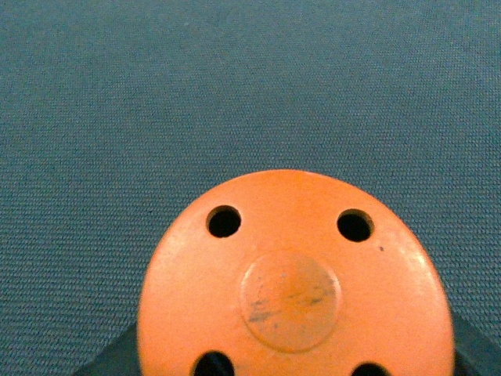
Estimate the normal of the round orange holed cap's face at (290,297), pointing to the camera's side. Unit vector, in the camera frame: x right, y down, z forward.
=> [-0.05, -0.35, -0.94]
